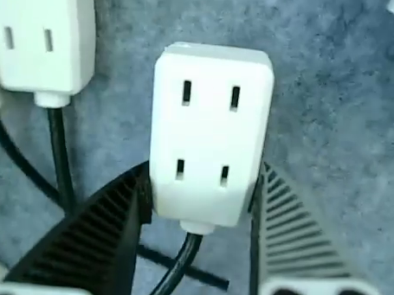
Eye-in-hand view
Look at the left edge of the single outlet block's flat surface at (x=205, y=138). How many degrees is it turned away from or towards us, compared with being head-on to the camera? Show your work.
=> Normal (right, down, forward): [-0.07, 0.42, -0.90]
Result: 3 degrees away
